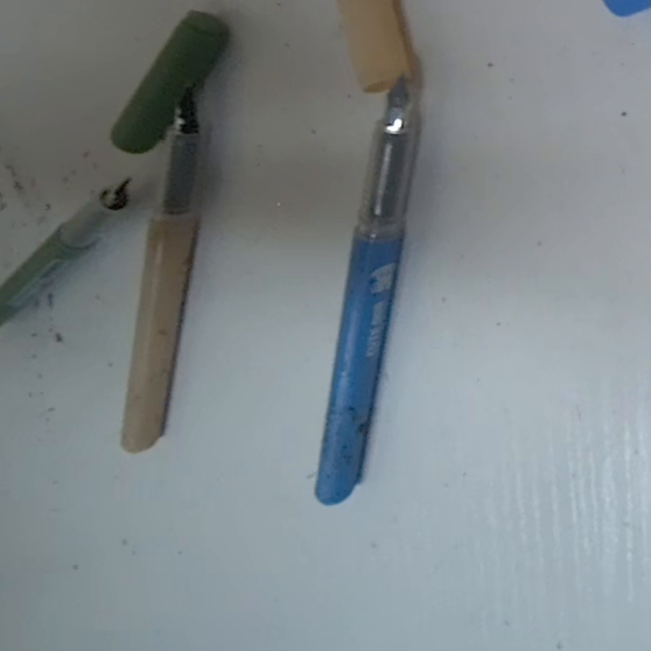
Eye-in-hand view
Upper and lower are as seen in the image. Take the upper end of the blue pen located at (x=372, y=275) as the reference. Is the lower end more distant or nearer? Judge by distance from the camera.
more distant
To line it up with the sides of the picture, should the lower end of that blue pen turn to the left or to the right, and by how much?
turn it 9° right
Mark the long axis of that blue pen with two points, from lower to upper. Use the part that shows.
(x=335, y=504) and (x=405, y=77)
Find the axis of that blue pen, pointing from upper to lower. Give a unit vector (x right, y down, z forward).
(-0.05, 0.88, 0.47)
